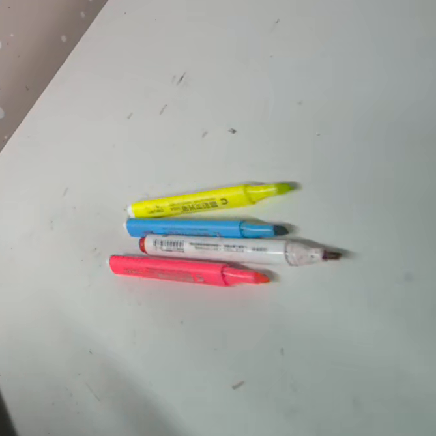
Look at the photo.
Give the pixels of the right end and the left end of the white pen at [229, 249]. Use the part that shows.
[340, 256] and [139, 244]
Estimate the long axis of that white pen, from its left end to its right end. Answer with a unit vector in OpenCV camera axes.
[0.90, -0.05, -0.43]
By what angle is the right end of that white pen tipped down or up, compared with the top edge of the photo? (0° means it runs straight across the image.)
3 degrees down.
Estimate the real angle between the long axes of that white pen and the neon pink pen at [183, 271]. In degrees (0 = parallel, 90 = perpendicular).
2 degrees.
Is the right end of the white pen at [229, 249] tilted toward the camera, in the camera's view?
Yes.
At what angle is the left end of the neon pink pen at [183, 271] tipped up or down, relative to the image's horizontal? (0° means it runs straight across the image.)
5 degrees up.
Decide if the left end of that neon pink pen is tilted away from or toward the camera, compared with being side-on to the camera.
Away from the camera.
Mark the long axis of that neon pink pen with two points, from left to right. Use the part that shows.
[109, 264] and [269, 279]
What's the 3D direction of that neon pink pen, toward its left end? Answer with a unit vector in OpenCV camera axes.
[-0.89, 0.06, 0.46]
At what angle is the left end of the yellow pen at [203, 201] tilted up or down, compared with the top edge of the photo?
8 degrees down.
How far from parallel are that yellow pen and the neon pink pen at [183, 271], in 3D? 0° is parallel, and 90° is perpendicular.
8 degrees.
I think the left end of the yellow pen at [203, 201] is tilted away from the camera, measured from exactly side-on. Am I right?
Yes.
